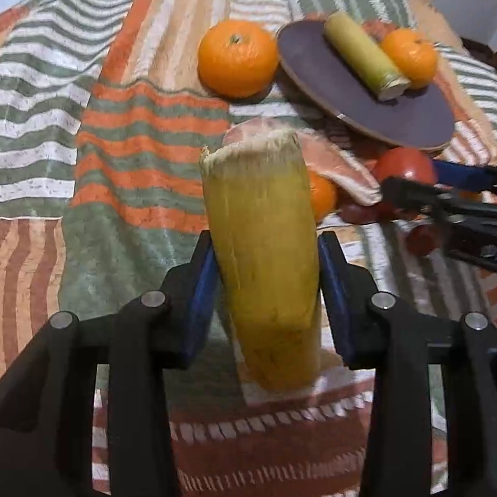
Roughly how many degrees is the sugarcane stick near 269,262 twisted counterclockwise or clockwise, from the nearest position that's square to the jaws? 7° counterclockwise
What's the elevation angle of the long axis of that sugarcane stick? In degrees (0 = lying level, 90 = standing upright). 44°
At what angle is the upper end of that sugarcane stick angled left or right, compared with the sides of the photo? 8° left
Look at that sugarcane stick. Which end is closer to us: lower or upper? The upper end
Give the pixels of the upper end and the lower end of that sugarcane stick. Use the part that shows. 251,130 and 289,392
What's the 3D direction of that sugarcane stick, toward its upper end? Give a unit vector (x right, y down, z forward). [-0.14, -0.88, -0.46]
